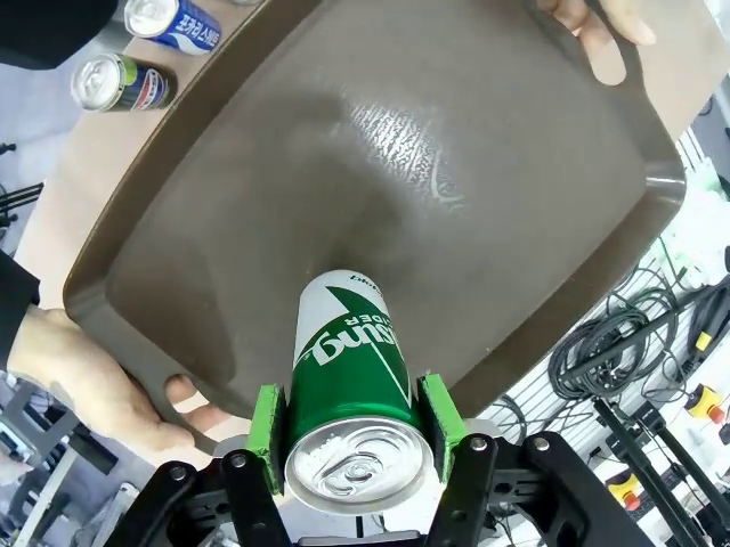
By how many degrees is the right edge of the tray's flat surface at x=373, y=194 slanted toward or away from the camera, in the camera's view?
6 deg away
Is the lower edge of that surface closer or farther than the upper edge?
farther
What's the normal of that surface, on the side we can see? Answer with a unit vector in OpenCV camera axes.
x=0.08, y=0.39, z=-0.92
